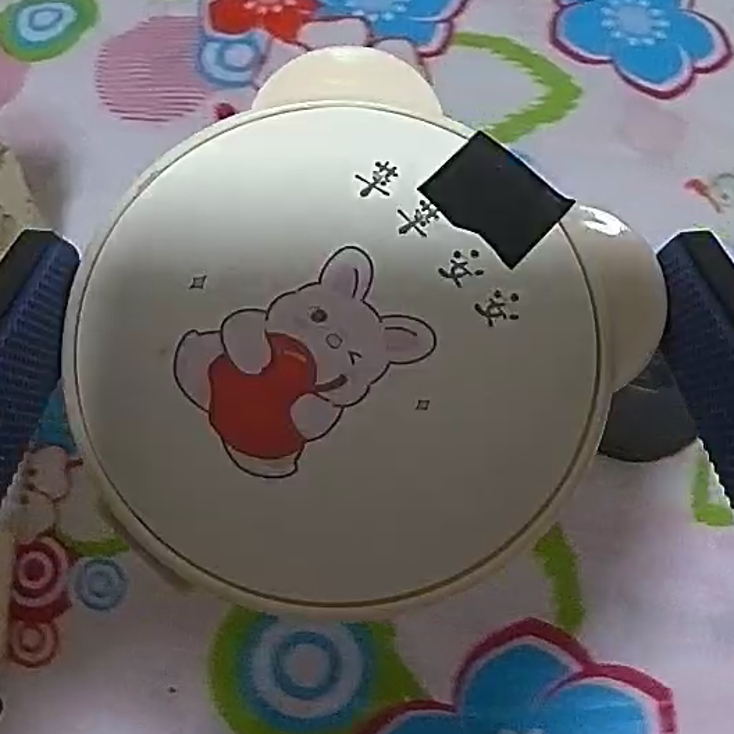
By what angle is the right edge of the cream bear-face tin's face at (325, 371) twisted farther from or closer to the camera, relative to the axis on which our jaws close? 3° closer to the camera.
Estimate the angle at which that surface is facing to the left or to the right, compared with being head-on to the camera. 5° to the left.
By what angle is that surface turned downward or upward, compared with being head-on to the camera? 7° upward.
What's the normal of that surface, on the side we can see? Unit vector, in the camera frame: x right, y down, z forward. (-0.04, -0.12, -0.99)
